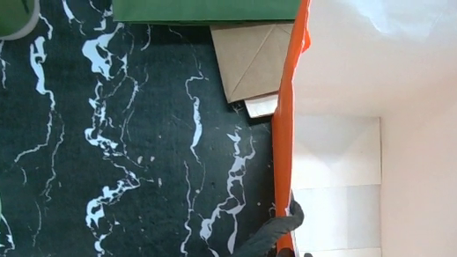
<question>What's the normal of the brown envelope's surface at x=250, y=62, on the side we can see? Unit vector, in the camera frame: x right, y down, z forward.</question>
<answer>[-0.23, -0.12, -0.97]</answer>
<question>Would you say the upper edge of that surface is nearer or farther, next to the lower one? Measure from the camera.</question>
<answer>Farther</answer>
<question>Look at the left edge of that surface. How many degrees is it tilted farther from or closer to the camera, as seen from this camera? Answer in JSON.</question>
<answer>{"direction": "farther", "degrees": 10}</answer>
